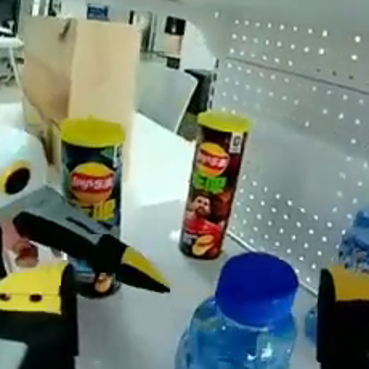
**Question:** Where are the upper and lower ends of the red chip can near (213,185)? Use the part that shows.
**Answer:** (228,112) and (197,259)

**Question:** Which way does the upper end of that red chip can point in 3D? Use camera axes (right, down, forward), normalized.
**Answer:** x=0.16, y=-0.89, z=-0.43

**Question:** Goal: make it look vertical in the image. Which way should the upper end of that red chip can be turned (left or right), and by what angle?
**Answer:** Turn it 12 degrees left

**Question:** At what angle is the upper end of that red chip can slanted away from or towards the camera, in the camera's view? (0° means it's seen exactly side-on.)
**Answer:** 26 degrees towards

